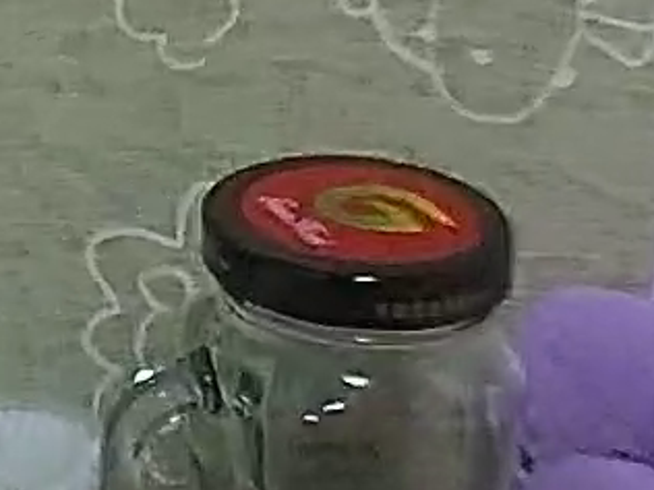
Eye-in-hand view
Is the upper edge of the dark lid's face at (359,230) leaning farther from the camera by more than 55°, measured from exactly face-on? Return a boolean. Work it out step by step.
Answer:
Normal (right, down, forward): [0.05, -0.89, -0.46]
Result: true
